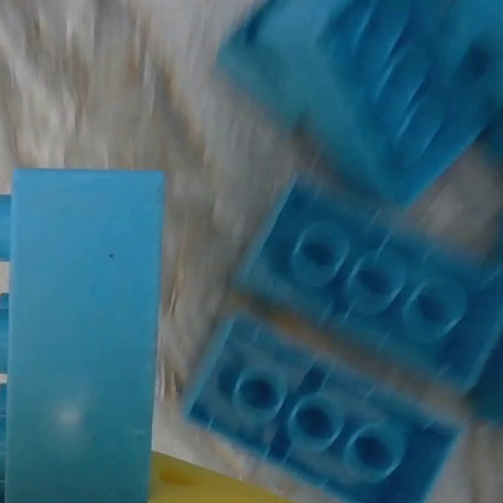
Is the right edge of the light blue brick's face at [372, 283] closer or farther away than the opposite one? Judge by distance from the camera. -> Farther away.
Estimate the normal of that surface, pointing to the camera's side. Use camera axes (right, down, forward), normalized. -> [0.18, -0.11, -0.98]
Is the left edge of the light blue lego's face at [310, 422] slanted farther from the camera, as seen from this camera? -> No.
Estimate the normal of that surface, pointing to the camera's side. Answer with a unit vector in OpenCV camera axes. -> [0.21, -0.10, -0.97]
